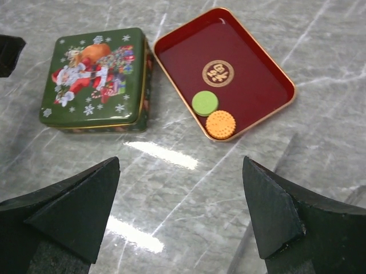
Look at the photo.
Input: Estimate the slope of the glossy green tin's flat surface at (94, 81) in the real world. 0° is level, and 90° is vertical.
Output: 3 deg
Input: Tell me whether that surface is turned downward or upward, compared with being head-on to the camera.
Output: Upward
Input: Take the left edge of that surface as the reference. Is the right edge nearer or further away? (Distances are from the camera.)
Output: Nearer
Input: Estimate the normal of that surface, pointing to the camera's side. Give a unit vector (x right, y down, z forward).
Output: x=-0.19, y=-0.25, z=-0.95
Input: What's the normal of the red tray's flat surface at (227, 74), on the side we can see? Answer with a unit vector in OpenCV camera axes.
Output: x=-0.15, y=-0.29, z=-0.94
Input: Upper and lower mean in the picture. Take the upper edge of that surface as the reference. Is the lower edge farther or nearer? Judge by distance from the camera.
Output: Nearer
